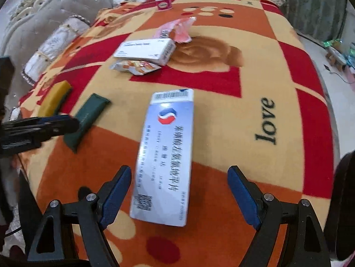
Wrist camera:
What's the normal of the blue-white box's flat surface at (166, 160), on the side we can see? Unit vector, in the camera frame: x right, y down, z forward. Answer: x=-0.21, y=-0.41, z=-0.89
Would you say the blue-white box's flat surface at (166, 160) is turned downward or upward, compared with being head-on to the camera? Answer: Up.
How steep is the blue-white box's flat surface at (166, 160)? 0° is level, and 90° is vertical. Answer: 1 degree.
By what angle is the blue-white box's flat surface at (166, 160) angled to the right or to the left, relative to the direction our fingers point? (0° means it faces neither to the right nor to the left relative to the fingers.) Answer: Left by 17 degrees.
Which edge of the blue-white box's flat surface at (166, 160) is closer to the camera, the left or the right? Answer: Right.
